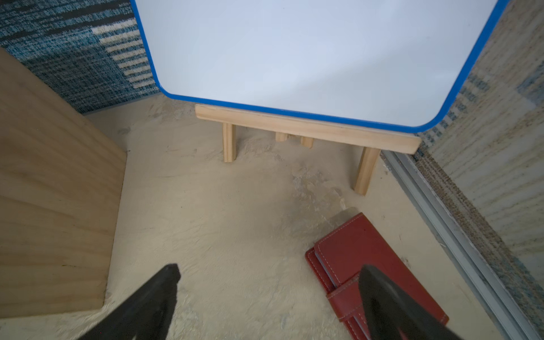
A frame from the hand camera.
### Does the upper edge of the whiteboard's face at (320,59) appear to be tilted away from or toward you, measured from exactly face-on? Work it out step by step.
Normal (right, down, forward): (-0.28, 0.58, -0.76)
Result: Toward.

